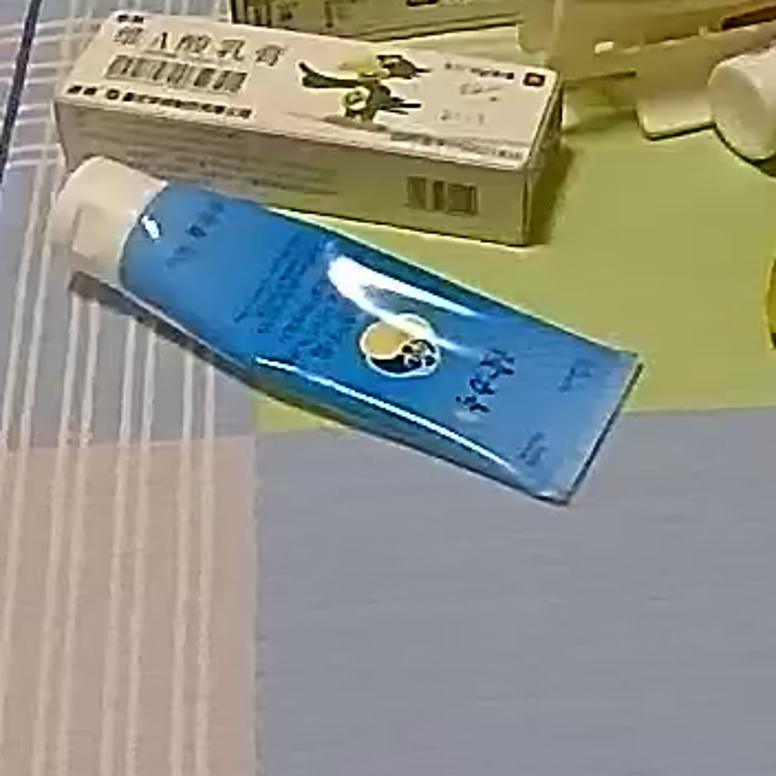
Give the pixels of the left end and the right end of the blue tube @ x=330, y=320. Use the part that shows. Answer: x=58, y=196 and x=605, y=442
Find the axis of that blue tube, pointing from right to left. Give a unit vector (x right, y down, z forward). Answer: x=-0.90, y=-0.40, z=0.15
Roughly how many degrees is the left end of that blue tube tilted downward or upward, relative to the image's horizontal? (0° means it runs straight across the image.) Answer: Up by 24 degrees.
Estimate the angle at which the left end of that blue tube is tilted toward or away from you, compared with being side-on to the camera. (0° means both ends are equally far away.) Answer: Away by 12 degrees.
